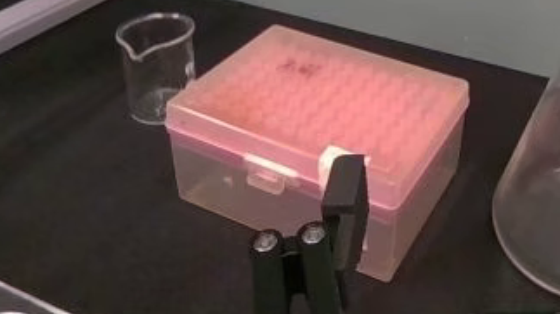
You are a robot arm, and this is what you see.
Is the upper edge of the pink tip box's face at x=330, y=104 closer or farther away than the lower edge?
farther away

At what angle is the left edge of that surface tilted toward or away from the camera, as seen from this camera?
away from the camera by 1°

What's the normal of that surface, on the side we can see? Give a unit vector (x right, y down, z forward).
[-0.06, -0.72, -0.69]

